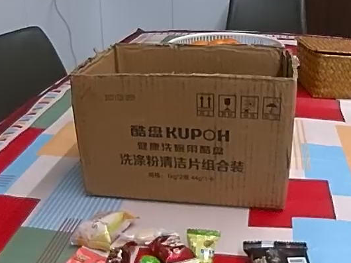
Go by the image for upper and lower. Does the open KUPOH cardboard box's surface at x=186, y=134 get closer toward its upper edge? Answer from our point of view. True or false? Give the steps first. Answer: Normal (right, down, forward): x=-0.21, y=0.42, z=-0.88
Result: True
